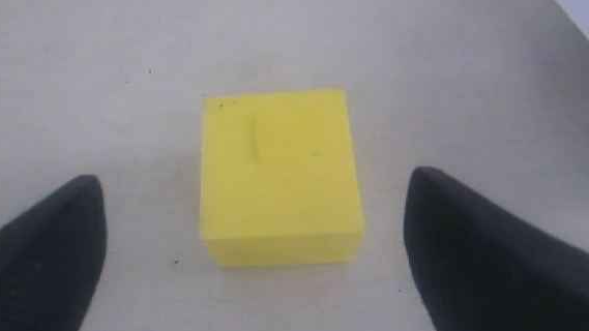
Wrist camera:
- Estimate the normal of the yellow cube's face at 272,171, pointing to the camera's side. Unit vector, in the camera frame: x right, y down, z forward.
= x=-0.06, y=-0.37, z=-0.93
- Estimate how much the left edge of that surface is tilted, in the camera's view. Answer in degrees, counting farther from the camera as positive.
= 6
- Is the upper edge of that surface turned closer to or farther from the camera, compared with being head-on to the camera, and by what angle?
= 21 deg farther
